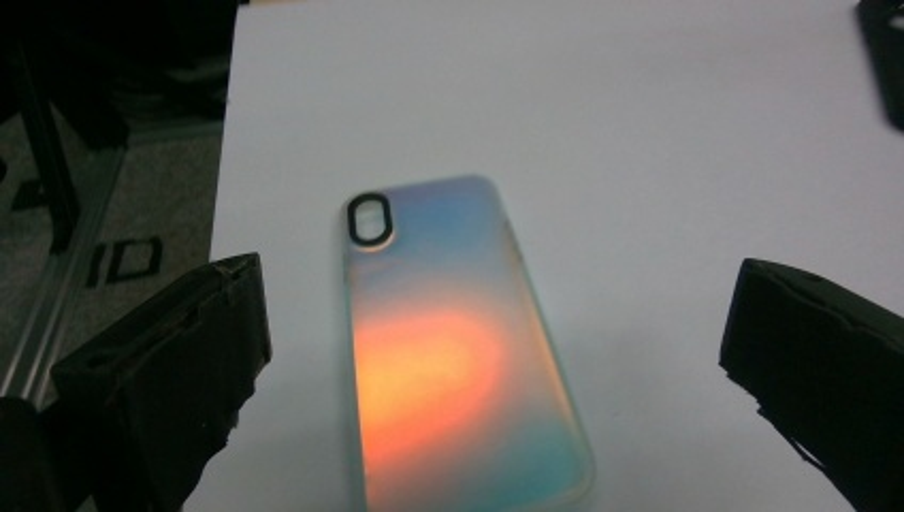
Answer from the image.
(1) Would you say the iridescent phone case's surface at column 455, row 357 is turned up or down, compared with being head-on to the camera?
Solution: up
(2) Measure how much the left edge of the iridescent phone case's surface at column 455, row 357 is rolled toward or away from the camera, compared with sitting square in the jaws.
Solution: 0 degrees
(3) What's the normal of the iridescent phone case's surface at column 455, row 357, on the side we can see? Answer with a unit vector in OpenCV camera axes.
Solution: [-0.01, -0.60, -0.80]
